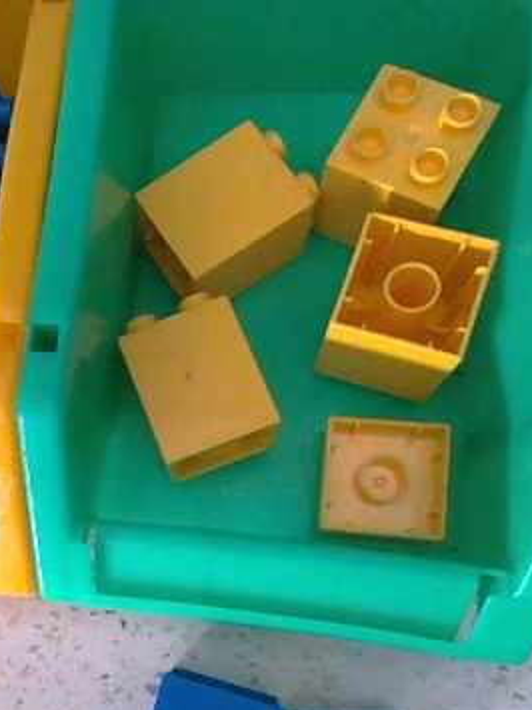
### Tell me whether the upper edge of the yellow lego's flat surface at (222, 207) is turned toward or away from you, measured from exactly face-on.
away from me

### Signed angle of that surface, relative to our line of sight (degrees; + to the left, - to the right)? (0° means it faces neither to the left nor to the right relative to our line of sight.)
0

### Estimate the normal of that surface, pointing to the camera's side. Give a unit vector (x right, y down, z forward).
x=0.06, y=-0.30, z=-0.95

